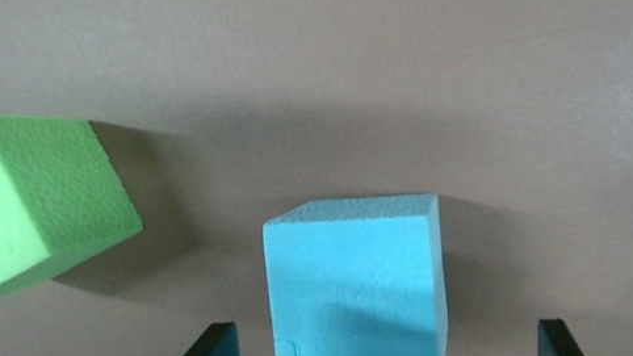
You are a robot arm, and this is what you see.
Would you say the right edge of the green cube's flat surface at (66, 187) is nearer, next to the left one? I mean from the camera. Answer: no
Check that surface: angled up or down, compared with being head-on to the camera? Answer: up
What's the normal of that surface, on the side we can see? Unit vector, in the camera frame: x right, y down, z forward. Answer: (0.84, -0.46, -0.28)
